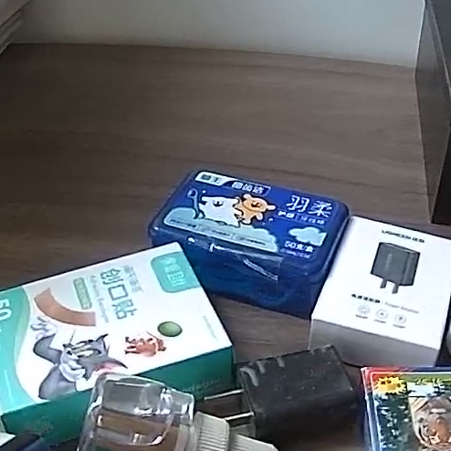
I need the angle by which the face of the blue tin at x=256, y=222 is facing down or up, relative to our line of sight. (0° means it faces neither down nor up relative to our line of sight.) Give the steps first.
Normal (right, down, forward): [-0.02, -0.77, -0.64]
Result: up by 51 degrees
